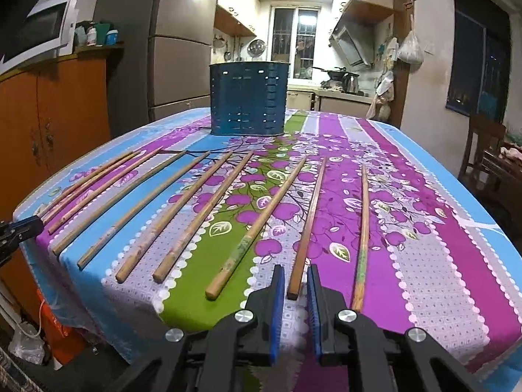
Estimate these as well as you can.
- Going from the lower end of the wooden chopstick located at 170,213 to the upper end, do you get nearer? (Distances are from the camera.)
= no
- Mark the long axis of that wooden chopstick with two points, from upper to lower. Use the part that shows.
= 232,151 and 117,281
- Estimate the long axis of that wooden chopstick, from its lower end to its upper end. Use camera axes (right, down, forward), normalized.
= [0.25, -0.50, 0.83]
